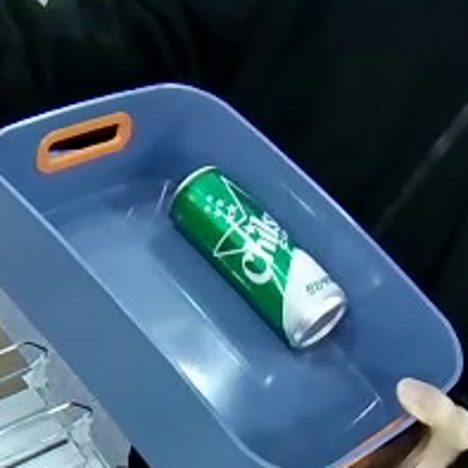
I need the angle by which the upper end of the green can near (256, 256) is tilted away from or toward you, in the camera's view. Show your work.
Ends: upper (182, 183); lower (327, 333)
Axis, lower to upper (right, down, forward): [-0.64, -0.65, 0.40]
Result: 22° away
